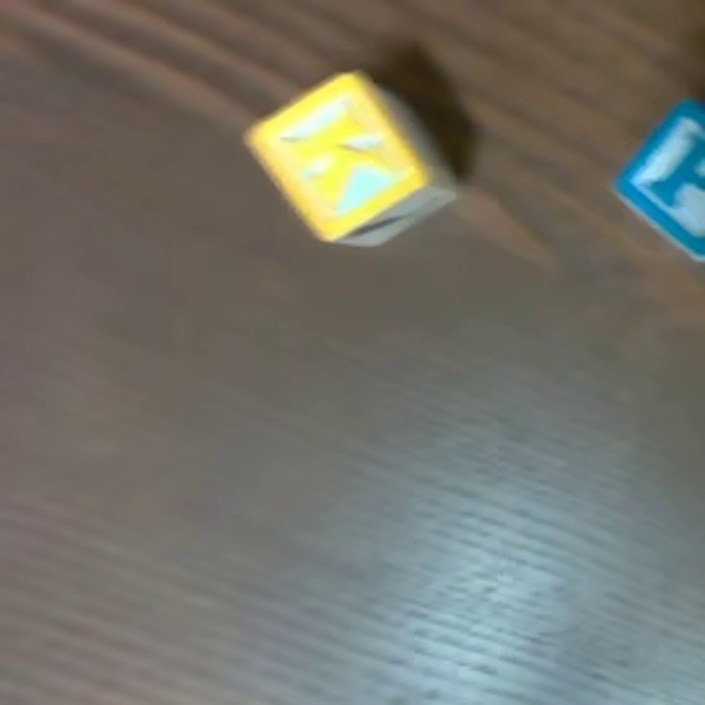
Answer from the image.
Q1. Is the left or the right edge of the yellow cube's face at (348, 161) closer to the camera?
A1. right

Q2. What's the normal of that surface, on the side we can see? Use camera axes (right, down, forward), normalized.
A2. [-0.36, 0.09, -0.93]

